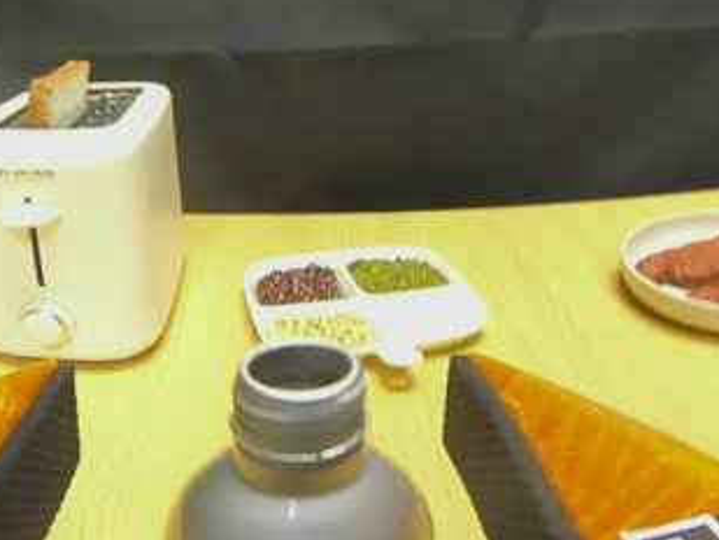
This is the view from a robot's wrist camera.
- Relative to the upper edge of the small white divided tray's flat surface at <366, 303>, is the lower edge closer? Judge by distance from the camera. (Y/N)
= Y
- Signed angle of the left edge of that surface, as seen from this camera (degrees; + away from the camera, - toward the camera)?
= 1
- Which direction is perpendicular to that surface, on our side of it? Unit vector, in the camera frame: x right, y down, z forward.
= (-0.01, -0.88, -0.48)
